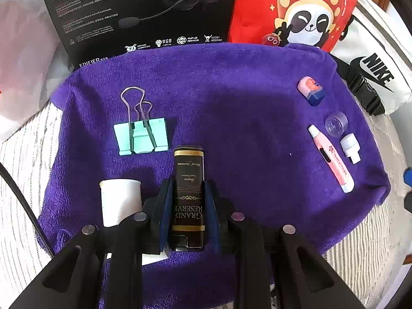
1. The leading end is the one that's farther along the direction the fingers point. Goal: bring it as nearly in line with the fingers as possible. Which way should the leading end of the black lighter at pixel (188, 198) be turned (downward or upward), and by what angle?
turn it down by 51 deg
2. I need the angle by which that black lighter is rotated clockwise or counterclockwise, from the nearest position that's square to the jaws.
CW by 1 deg
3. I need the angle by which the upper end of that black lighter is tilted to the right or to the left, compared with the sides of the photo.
right by 1 deg
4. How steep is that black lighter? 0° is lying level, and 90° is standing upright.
1 deg
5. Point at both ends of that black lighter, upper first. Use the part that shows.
(189, 146) and (187, 251)
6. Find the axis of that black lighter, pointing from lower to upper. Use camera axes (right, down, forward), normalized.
[-0.03, -0.94, 0.33]
